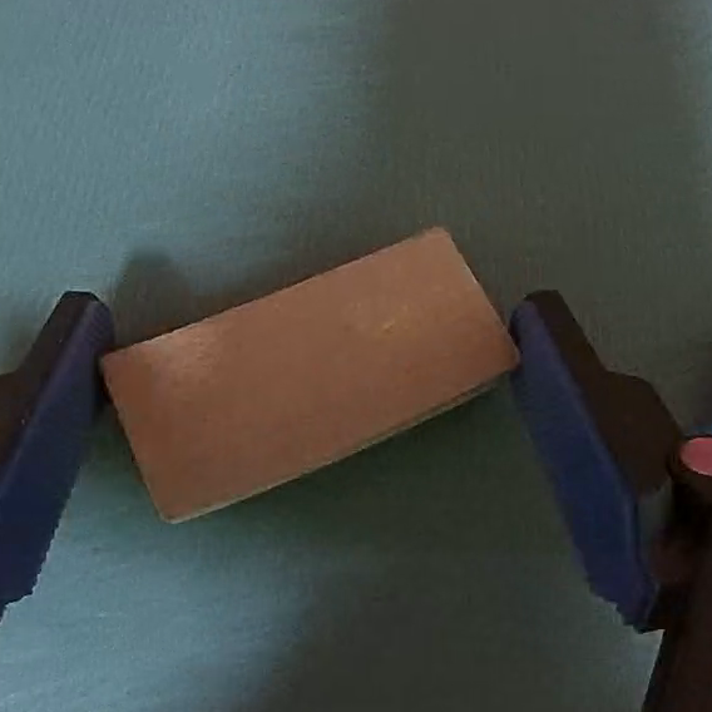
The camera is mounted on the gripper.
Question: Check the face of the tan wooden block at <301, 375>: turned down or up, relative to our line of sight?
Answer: up

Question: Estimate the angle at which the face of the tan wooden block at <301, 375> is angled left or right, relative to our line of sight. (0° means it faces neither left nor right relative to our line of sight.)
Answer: 2° right

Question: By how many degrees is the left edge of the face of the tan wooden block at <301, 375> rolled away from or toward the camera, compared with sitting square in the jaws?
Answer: 2° toward the camera

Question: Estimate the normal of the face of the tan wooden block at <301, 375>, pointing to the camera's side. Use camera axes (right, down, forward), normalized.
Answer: x=0.10, y=-0.37, z=-0.92

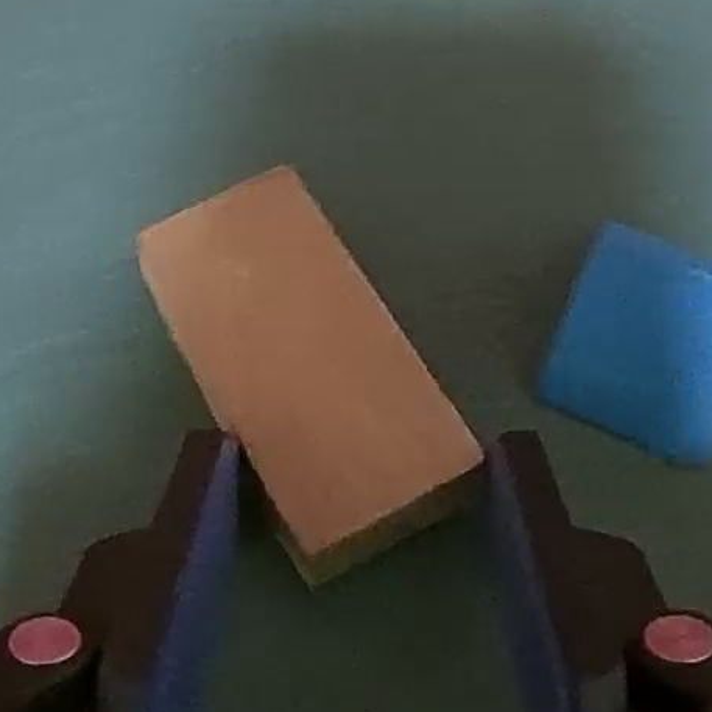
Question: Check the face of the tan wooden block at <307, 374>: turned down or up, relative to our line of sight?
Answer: up

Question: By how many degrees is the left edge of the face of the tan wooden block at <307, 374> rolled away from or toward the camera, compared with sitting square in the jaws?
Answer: 6° away from the camera

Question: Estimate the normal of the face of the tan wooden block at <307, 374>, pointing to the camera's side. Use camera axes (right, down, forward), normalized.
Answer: x=-0.10, y=-0.46, z=-0.88

